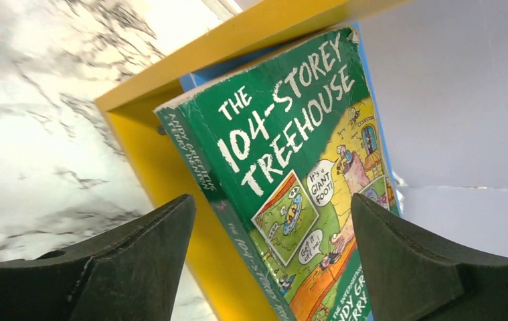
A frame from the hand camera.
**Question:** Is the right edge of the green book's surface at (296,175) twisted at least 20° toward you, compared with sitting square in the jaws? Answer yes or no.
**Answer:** no

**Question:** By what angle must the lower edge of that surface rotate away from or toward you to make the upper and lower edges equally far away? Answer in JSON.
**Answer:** {"turn": "toward", "degrees": 5}

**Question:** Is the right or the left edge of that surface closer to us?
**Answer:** the left edge

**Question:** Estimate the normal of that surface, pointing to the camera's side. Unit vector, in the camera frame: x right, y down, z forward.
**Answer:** (0.63, 0.02, -0.78)

